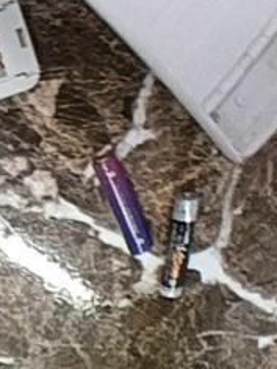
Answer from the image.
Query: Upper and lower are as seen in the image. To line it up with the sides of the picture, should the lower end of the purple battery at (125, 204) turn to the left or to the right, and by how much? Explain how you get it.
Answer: Ends: lower (145, 253); upper (103, 156)
Result: Turn it left by 23°
